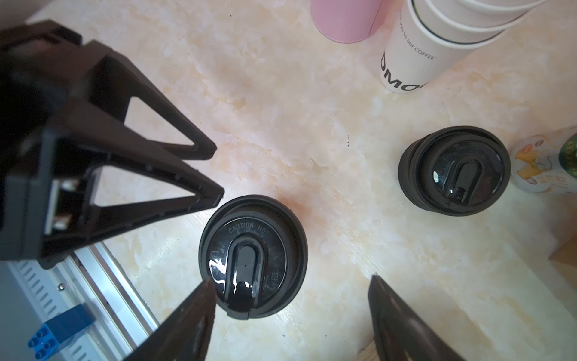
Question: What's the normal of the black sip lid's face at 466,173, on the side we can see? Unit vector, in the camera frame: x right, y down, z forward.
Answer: x=-0.21, y=0.09, z=-0.97

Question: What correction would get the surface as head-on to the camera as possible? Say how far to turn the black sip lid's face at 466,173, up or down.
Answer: Turn it up by 4°

